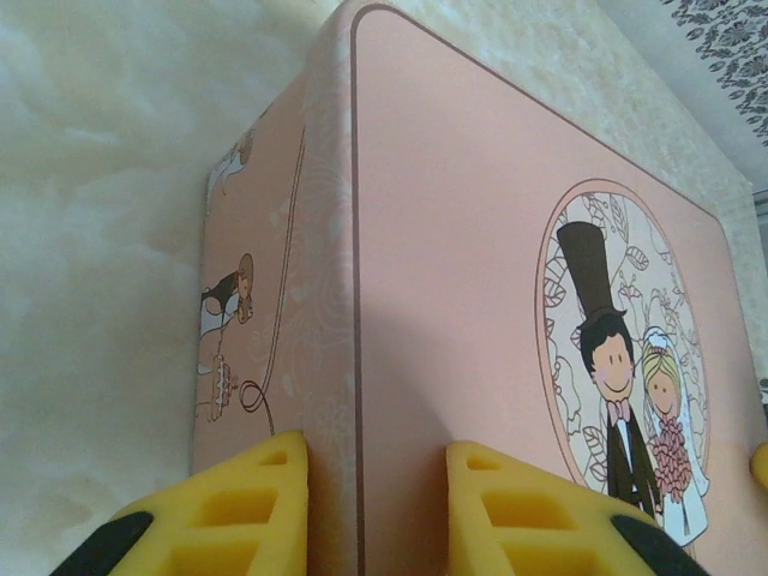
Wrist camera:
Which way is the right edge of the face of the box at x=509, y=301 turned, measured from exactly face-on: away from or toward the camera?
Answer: away
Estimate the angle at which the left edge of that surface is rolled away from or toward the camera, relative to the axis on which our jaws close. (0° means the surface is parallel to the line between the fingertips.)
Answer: toward by 38°
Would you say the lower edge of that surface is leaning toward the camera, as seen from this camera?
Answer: yes
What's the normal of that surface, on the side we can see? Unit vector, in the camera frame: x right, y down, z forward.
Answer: [0.62, -0.21, -0.75]
